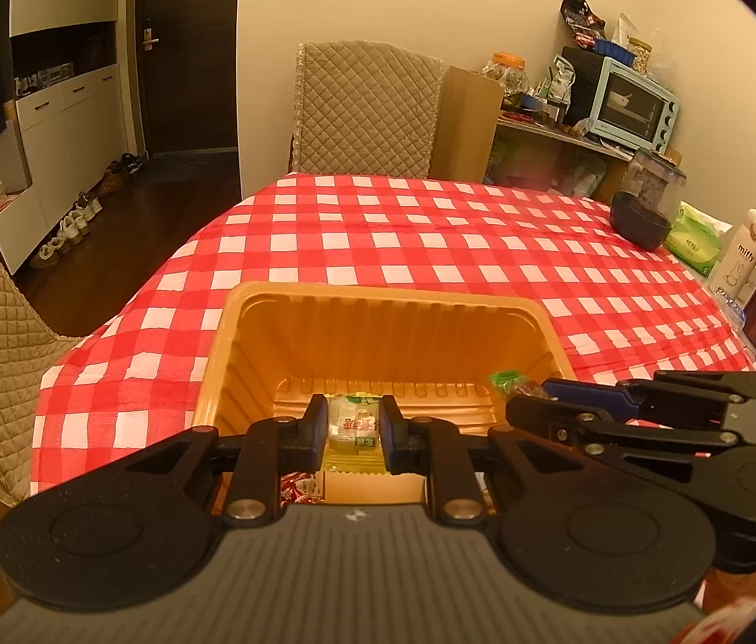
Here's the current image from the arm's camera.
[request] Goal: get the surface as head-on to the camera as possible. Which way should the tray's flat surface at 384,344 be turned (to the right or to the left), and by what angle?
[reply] Turn it left by 8°
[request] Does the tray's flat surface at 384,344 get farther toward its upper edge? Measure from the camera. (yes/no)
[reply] No
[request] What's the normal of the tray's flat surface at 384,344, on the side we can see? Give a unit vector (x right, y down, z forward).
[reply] (0.10, 0.52, -0.85)
